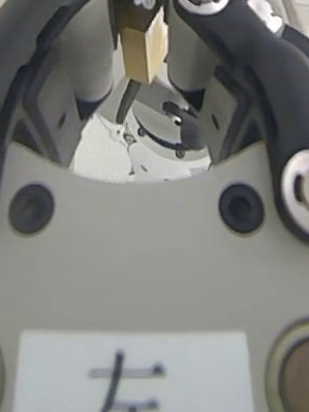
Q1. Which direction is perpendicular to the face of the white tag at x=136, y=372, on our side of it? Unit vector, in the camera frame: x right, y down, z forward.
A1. (0.03, -0.38, -0.92)

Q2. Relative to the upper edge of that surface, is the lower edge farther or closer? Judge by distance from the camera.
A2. closer

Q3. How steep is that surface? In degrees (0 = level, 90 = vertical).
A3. 86°

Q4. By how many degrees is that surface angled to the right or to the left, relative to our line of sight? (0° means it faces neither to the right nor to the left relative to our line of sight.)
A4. 0°

